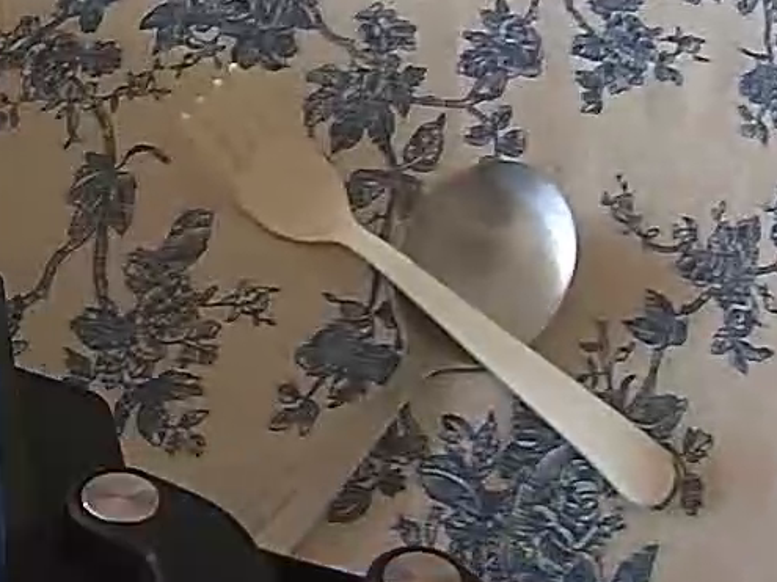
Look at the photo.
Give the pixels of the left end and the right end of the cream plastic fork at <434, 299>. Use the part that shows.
<185, 108> and <672, 494>
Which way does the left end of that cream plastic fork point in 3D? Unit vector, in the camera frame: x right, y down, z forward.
(-0.77, -0.60, 0.18)
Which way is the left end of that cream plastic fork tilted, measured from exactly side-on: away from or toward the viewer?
away
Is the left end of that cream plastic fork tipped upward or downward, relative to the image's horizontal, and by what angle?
38° up
